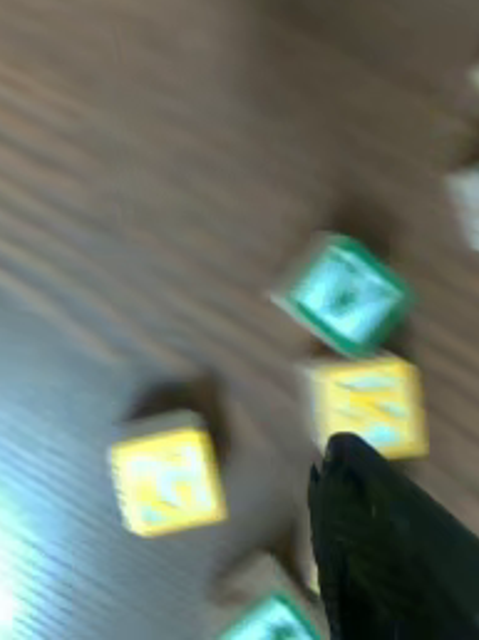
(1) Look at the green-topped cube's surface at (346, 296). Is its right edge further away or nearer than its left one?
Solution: Further away
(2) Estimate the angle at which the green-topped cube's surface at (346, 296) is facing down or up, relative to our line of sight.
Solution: Down by 4 degrees
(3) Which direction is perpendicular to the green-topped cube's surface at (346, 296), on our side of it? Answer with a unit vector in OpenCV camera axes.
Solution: (0.11, 0.09, -0.99)
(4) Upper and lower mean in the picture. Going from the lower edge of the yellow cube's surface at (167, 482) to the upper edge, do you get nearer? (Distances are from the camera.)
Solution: Yes
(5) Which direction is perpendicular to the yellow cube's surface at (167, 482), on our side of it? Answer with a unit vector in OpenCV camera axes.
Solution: (0.14, 0.10, -0.99)
